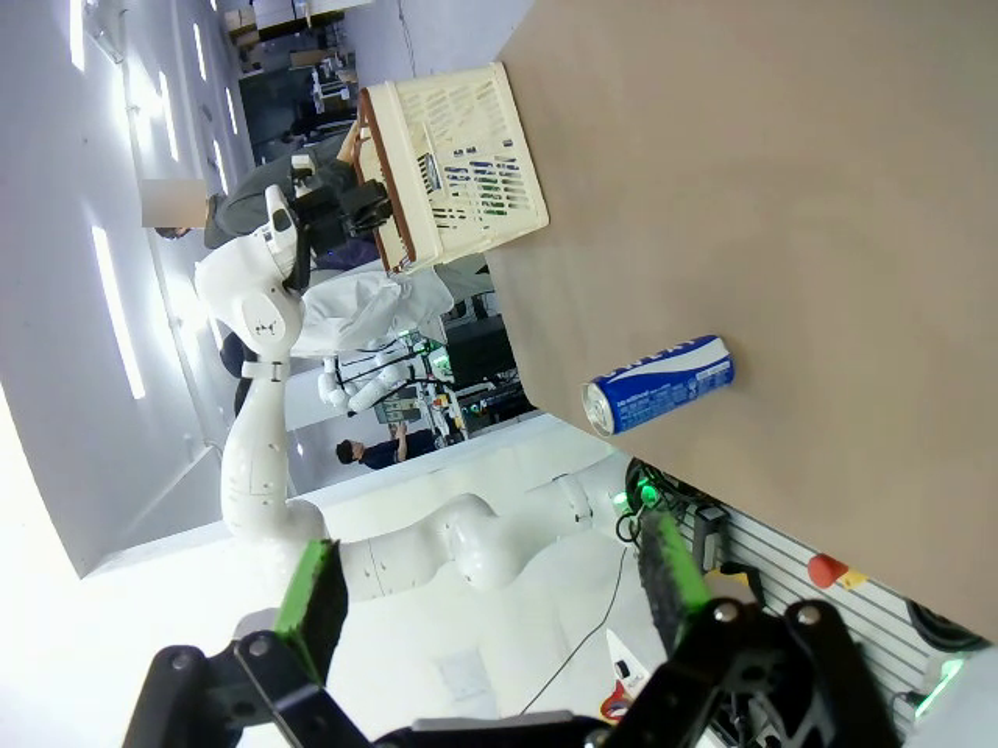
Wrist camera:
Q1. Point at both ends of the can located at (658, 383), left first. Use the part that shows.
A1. (587, 414) and (729, 352)

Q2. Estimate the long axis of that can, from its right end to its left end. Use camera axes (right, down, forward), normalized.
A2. (-0.91, 0.35, -0.21)

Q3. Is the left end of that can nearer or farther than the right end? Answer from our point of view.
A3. nearer

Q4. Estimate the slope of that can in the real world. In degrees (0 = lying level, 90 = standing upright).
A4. 87°

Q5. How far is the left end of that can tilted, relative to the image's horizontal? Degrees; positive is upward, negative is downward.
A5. -24

